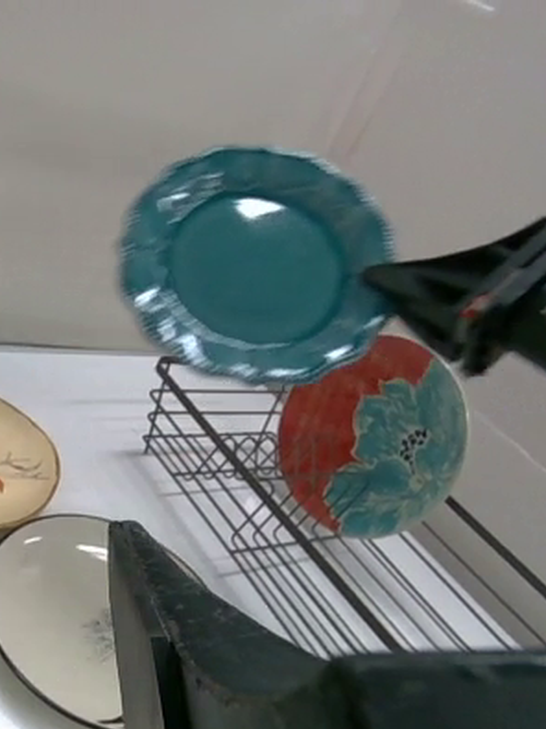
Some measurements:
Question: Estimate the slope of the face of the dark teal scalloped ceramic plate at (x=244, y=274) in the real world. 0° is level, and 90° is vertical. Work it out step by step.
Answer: Normal (right, down, forward): [0.26, -0.37, -0.89]
Up: [0.48, -0.80, -0.36]
Result: 42 deg

